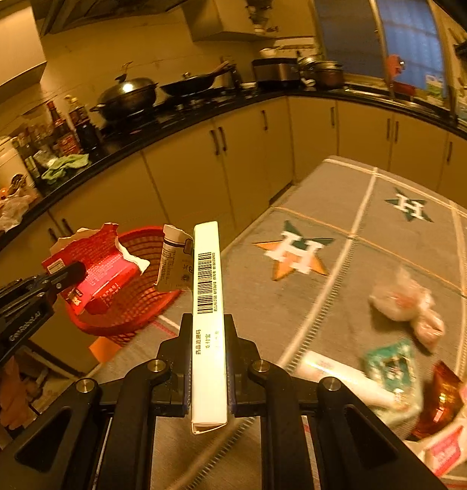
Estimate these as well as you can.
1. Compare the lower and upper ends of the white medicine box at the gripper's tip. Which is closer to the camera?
lower
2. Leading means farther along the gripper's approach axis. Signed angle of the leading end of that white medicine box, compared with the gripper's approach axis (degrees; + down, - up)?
-35
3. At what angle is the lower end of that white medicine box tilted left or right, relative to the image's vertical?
right by 1°
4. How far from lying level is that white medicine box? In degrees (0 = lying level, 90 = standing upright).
4°
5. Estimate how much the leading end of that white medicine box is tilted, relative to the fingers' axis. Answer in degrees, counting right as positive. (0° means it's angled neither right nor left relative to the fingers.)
0
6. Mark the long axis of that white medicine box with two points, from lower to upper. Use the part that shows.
x=209, y=433 and x=206, y=221
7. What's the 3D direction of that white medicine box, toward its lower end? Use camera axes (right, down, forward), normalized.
(0.09, 0.72, -0.69)
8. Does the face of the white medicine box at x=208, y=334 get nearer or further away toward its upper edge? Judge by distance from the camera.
further away
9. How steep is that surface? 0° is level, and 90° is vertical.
6°
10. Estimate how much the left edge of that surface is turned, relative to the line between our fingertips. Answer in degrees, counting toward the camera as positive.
-9
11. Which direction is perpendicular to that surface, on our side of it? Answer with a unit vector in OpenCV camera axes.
(-0.06, -0.68, -0.73)
